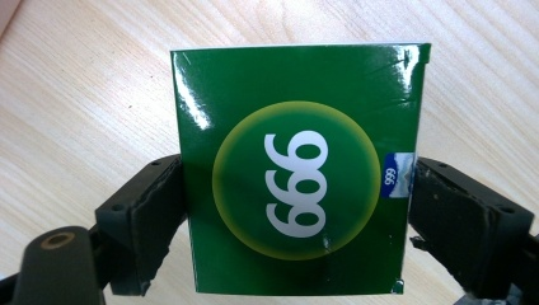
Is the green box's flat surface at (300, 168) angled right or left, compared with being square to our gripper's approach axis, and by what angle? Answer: 3 degrees left.
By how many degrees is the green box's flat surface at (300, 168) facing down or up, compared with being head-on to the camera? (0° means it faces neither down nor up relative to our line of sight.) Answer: 18 degrees down.
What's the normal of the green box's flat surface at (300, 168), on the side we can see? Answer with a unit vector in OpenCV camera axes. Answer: [-0.05, 0.25, -0.97]
